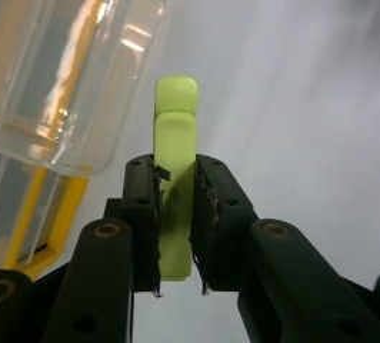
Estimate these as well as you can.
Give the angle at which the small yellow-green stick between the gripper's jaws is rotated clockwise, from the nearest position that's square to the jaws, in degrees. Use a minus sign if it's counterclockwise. -2
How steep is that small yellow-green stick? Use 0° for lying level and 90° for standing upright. 19 degrees
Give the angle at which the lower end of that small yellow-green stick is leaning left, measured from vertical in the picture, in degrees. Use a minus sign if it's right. 0
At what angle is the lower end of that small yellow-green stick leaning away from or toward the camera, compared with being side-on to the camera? 22 degrees away from the camera
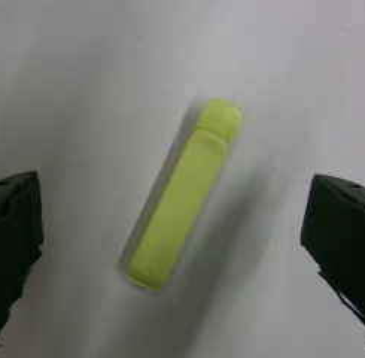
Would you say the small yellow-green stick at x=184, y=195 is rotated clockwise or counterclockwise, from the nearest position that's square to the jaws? clockwise
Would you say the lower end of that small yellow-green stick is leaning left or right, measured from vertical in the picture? left
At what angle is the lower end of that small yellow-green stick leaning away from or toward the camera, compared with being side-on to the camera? 4 degrees away from the camera
